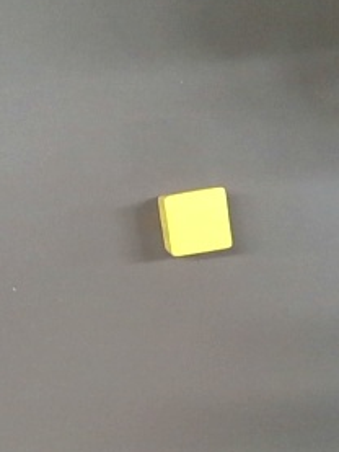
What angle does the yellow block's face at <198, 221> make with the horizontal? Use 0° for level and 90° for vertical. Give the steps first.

Normal (right, down, forward): x=0.13, y=0.01, z=-0.99
Up: x=0.12, y=0.05, z=-0.99
Result: 2°.

